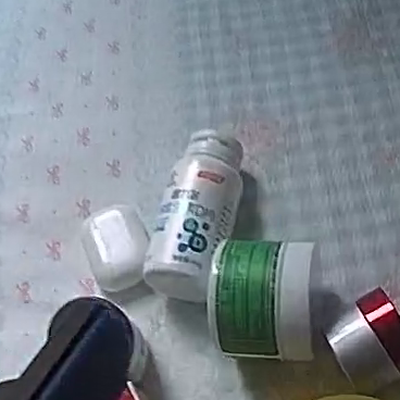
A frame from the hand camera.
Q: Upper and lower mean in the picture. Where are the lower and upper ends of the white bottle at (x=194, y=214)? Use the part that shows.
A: (x=170, y=297) and (x=220, y=132)
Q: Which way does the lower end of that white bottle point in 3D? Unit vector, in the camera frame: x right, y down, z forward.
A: [-0.27, 0.84, -0.47]
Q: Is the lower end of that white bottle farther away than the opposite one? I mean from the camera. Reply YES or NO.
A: NO
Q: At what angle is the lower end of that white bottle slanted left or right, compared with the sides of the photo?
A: 17° left
